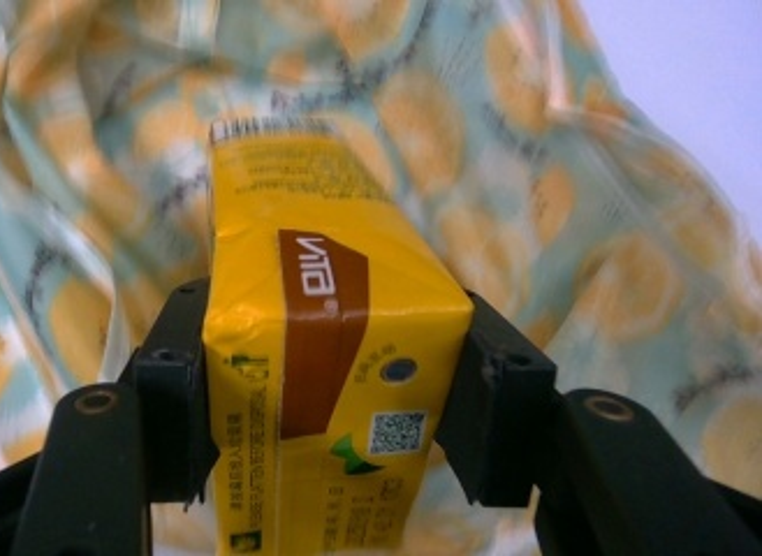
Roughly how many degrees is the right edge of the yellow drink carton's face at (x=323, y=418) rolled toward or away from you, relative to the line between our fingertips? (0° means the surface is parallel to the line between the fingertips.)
away by 5 degrees
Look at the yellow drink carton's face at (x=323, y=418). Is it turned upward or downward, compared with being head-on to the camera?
down
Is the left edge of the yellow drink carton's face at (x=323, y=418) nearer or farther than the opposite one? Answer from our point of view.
nearer
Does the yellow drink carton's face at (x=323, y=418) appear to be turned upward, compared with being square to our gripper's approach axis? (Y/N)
N
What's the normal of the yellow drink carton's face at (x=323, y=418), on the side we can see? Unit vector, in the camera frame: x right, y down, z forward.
(0.28, 0.46, -0.84)
